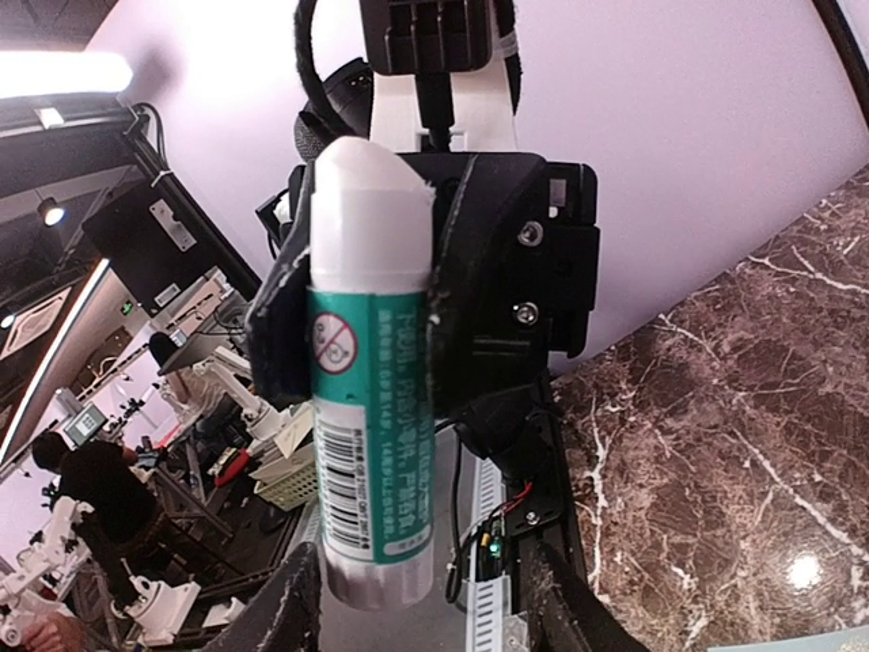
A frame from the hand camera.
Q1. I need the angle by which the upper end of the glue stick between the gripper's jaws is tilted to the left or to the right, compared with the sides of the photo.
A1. 2 degrees to the left

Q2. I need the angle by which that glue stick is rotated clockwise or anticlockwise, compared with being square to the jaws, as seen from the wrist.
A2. 0 degrees

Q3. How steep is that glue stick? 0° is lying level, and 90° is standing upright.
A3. 51 degrees

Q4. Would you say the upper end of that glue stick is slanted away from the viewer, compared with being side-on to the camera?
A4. No

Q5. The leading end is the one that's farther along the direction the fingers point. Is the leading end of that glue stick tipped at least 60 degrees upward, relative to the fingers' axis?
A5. Yes

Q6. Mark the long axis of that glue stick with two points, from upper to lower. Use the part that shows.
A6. <368, 137> and <381, 610>

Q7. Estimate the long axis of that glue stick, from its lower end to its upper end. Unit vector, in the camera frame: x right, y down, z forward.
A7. (0.00, -0.98, -0.17)

